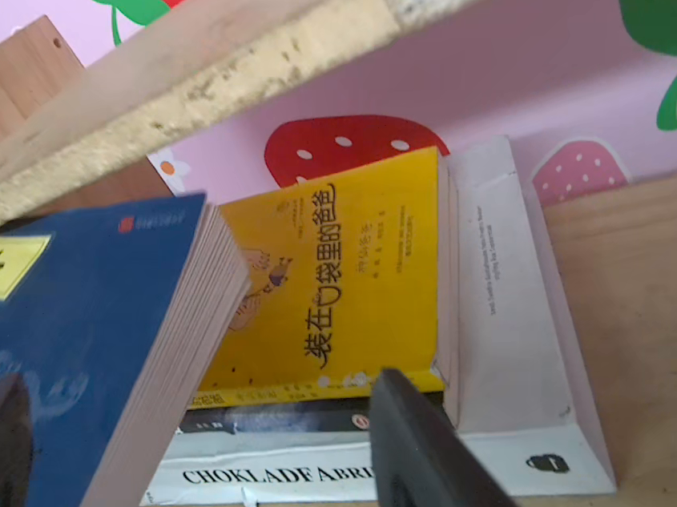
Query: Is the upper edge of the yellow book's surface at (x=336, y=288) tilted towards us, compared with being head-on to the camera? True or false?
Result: false
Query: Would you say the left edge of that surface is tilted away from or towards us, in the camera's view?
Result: away
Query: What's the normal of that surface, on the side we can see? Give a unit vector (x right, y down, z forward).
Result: x=-0.46, y=-0.66, z=-0.59
